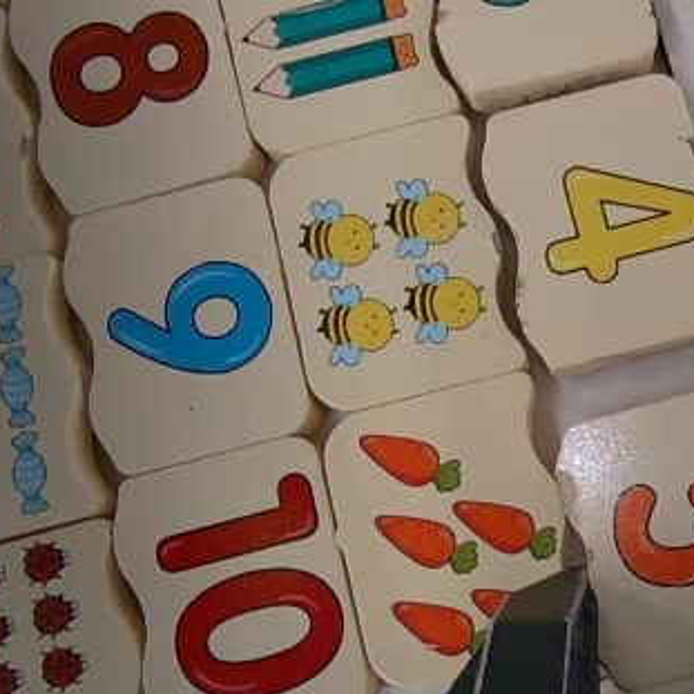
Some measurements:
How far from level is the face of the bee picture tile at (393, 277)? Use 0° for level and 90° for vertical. 1 degree
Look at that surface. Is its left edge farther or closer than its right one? farther
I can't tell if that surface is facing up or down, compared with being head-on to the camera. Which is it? up
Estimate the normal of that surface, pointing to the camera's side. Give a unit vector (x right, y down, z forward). x=-0.30, y=-0.26, z=-0.92
